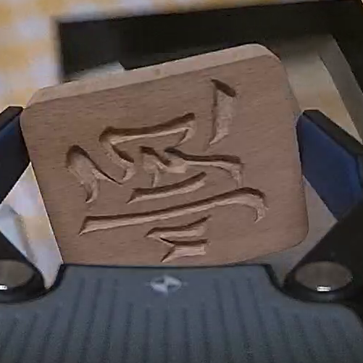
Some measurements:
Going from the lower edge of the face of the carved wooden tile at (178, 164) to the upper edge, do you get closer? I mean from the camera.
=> Yes
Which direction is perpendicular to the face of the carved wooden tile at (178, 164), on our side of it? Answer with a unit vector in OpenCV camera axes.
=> x=0.04, y=0.33, z=-0.94
